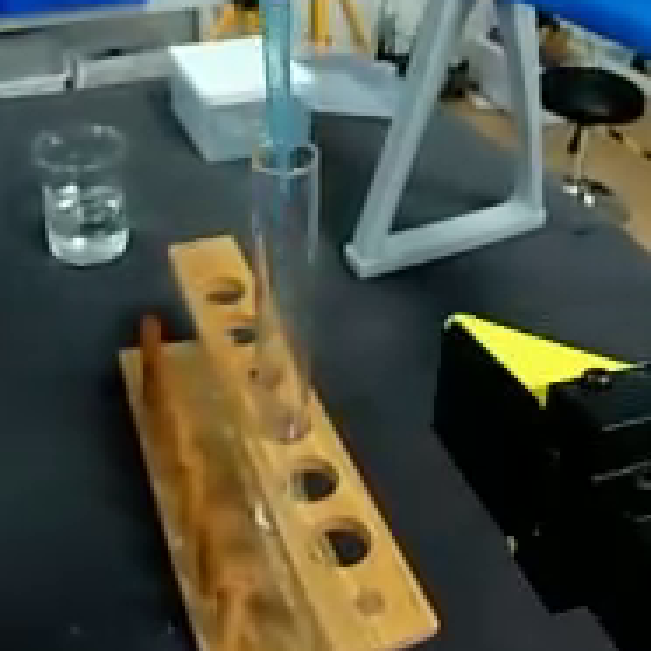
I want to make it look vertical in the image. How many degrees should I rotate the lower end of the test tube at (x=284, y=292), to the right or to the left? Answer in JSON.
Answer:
{"turn": "none", "degrees": 0}
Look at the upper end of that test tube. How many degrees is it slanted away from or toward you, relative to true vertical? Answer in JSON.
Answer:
{"direction": "toward", "degrees": 2}
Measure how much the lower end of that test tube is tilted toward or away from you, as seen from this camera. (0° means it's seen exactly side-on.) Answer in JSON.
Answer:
{"direction": "away", "degrees": 43}
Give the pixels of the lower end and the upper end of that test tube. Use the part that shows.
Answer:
(x=282, y=439) and (x=284, y=144)
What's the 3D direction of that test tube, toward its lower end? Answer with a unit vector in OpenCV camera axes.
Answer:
[-0.03, 0.72, 0.69]
